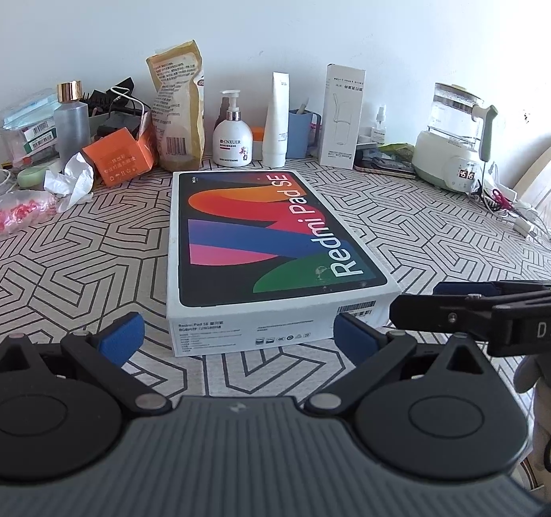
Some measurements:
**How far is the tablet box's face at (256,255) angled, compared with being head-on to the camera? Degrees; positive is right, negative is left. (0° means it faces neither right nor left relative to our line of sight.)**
8

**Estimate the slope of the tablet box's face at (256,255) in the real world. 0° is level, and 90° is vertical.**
0 deg.

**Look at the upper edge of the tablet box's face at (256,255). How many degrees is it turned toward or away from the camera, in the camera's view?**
Away by 55 deg.

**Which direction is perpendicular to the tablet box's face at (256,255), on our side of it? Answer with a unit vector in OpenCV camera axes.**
x=0.11, y=-0.81, z=-0.57

